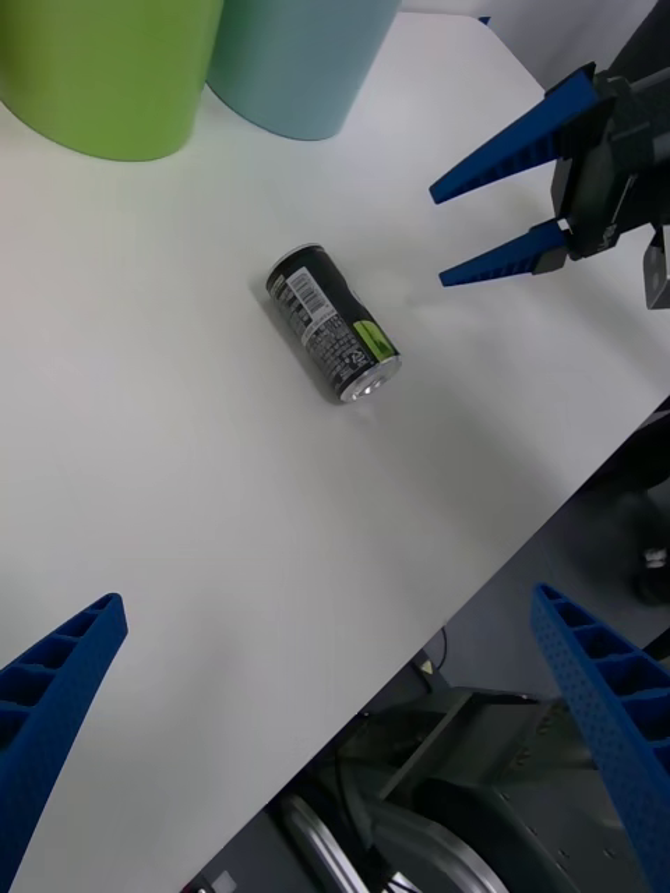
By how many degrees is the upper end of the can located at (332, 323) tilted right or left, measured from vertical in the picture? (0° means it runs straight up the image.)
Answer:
left by 33 degrees
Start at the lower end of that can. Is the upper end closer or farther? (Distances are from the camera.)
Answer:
farther
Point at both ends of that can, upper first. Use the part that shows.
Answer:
(286, 254) and (375, 389)
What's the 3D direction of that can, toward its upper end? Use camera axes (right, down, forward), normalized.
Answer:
x=-0.52, y=-0.83, z=0.17
